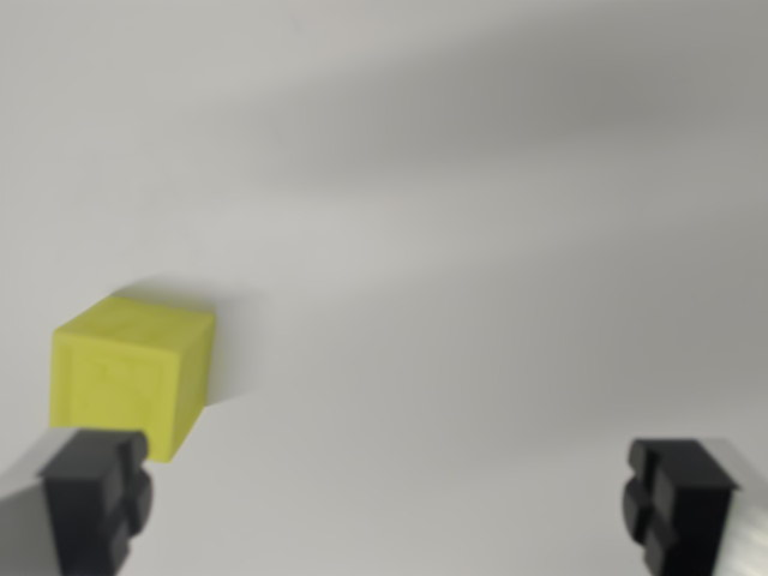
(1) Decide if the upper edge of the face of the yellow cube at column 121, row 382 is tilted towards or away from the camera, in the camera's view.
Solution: Towards.
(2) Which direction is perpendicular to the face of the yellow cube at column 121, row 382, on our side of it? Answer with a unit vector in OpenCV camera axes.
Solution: x=-0.06, y=0.23, z=-0.97
